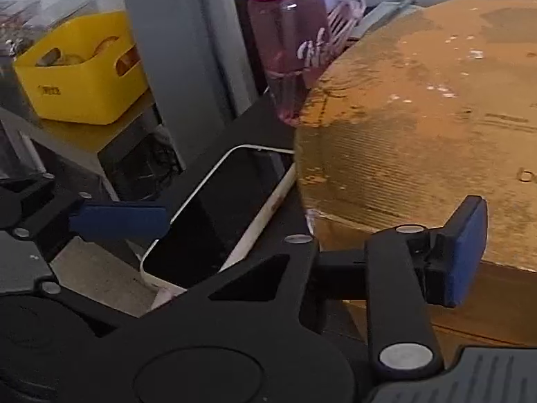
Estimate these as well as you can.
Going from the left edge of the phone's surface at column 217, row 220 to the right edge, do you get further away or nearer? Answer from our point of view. Nearer.
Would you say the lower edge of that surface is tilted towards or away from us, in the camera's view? Towards us.
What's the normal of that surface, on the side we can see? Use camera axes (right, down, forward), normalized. (-0.33, -0.73, -0.60)
